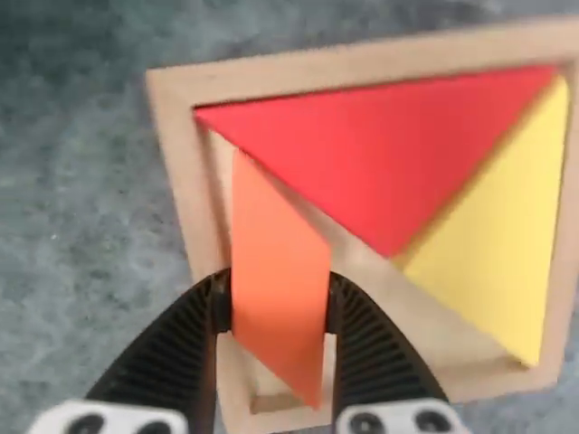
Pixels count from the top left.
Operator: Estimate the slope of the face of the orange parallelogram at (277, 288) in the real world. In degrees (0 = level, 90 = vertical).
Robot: 13 deg
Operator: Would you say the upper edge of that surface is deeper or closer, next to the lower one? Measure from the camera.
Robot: Closer
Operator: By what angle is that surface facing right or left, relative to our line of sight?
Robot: 0 deg
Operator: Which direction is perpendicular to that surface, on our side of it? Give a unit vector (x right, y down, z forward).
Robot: (0.04, 0.14, -0.99)
